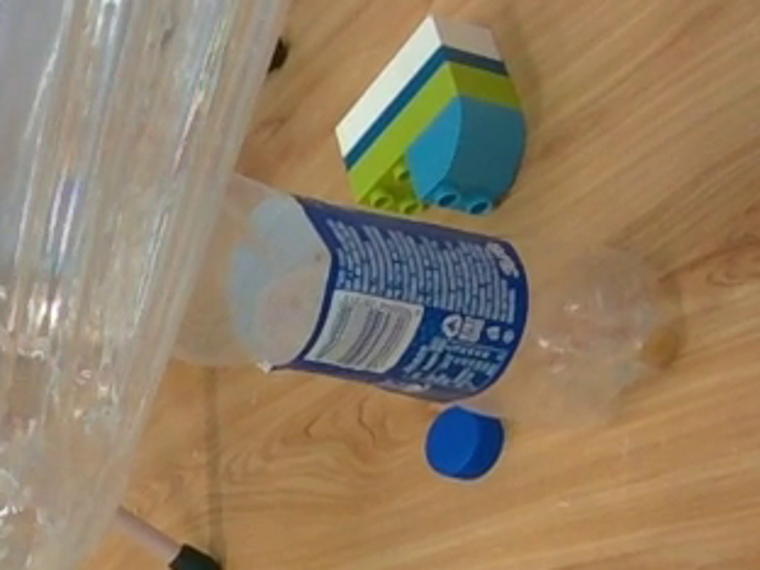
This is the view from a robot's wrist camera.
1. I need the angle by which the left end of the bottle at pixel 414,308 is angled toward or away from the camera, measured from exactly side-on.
39° toward the camera
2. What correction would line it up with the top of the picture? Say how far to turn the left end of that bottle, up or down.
turn it 13° down
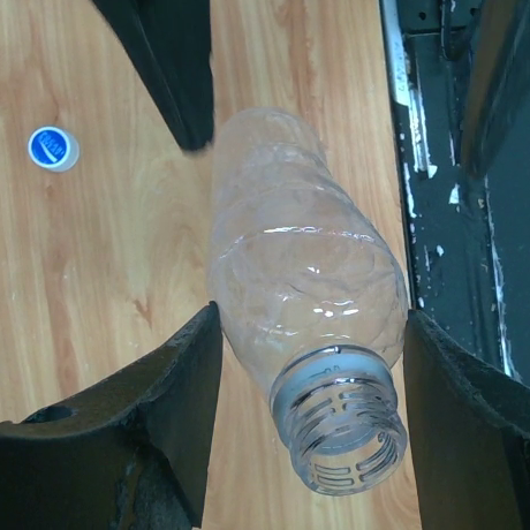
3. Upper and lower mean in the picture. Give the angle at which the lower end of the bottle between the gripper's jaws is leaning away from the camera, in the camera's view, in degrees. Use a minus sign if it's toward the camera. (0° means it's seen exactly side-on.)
-44
